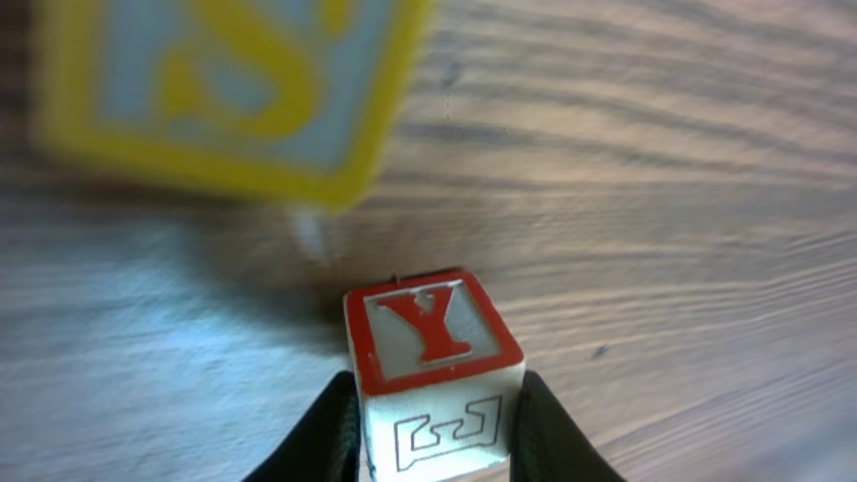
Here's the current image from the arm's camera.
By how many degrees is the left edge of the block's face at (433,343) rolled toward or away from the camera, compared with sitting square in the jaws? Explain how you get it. Normal (right, down, forward): (0.02, -0.78, -0.62)
Line between the fingertips: (1.00, 0.01, 0.00)
Result: 1° toward.
